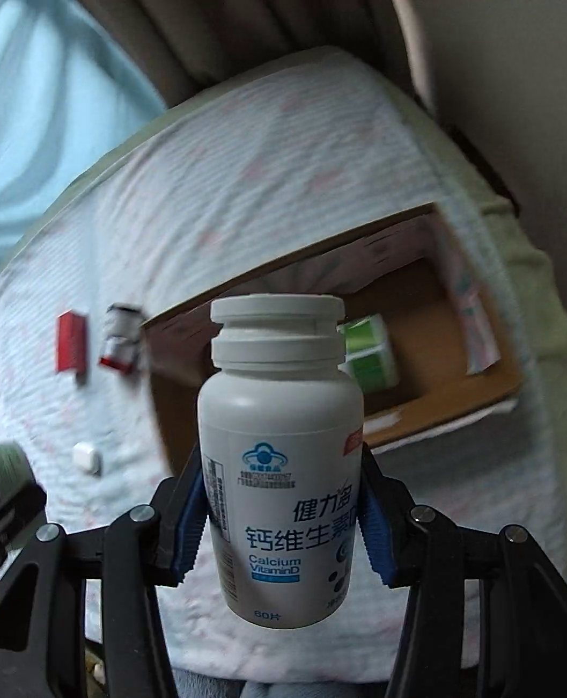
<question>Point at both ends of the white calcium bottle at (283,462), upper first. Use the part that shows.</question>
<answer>(276,293) and (289,628)</answer>
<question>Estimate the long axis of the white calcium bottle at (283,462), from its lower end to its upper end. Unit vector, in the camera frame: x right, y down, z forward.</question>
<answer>(-0.04, -1.00, 0.04)</answer>
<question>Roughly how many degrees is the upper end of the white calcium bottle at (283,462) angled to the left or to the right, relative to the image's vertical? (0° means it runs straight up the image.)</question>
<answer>To the left by 2 deg.</answer>
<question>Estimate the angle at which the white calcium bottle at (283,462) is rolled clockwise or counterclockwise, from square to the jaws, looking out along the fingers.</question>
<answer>Counterclockwise by 2 deg.</answer>
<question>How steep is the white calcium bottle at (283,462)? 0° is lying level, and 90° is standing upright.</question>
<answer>9 deg.</answer>
